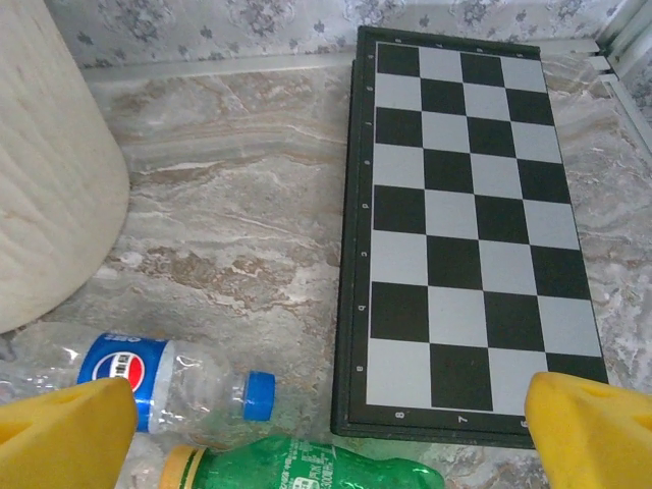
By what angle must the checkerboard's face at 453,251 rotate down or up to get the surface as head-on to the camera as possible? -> turn it down by 25°
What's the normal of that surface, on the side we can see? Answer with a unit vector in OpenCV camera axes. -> x=0.07, y=-0.40, z=-0.91
